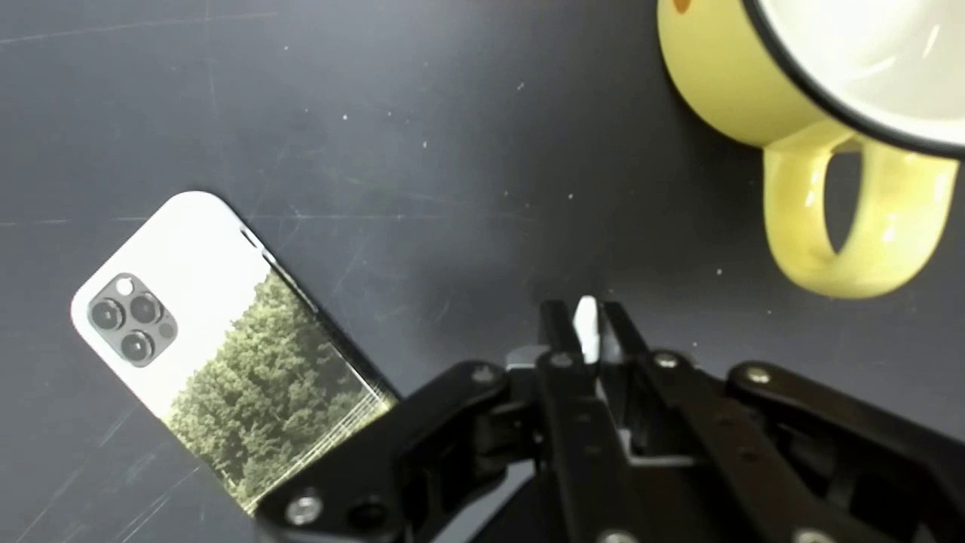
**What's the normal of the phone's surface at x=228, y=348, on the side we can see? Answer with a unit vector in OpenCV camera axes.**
x=-0.06, y=0.13, z=-0.99

